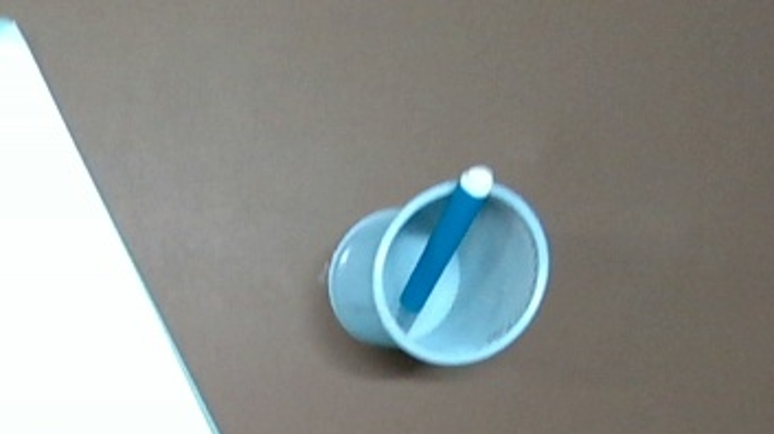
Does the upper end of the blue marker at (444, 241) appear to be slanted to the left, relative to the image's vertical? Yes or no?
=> No
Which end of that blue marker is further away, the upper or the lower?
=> Lower
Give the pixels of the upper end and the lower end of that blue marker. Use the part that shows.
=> (485, 166) and (406, 310)
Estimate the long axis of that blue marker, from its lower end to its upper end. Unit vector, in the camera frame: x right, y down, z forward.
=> (0.26, -0.64, -0.73)
